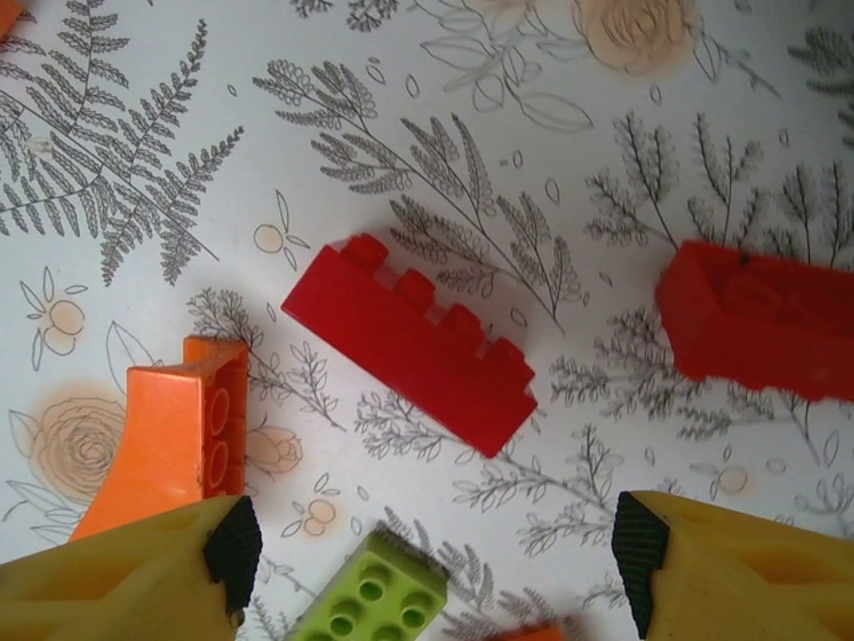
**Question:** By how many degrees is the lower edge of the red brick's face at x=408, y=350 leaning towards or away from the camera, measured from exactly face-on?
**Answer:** 16° away

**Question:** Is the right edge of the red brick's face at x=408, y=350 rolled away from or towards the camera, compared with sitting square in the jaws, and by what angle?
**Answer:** 2° towards

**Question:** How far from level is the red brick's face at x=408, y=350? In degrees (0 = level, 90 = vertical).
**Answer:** 1°

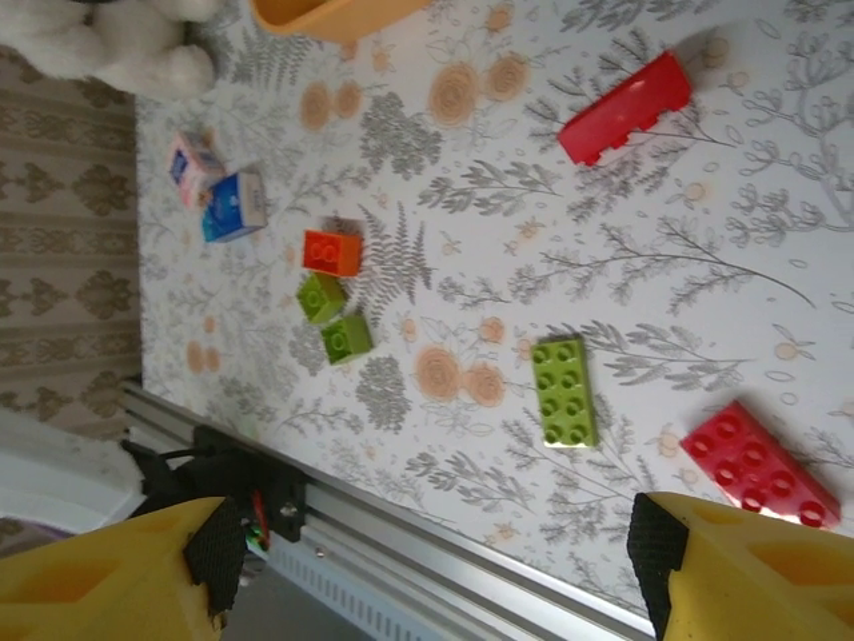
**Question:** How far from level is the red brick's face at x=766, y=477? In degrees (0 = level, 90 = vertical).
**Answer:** 1°

